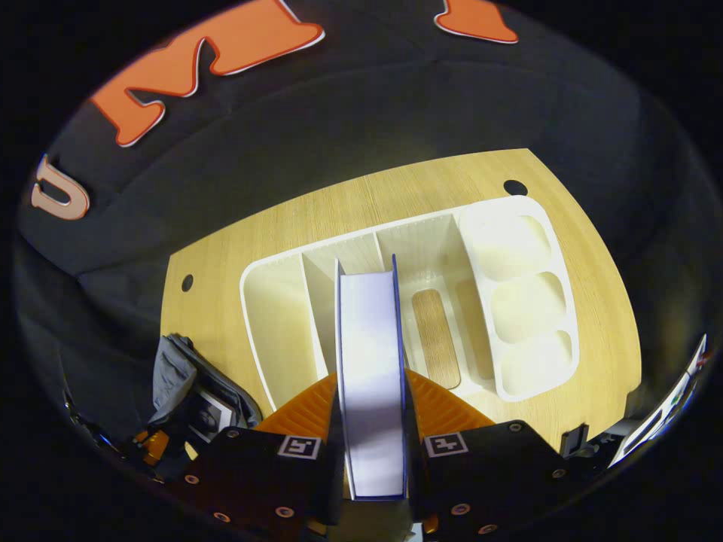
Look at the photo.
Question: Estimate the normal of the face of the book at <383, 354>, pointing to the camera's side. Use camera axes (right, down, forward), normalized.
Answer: x=-0.07, y=-0.39, z=-0.92

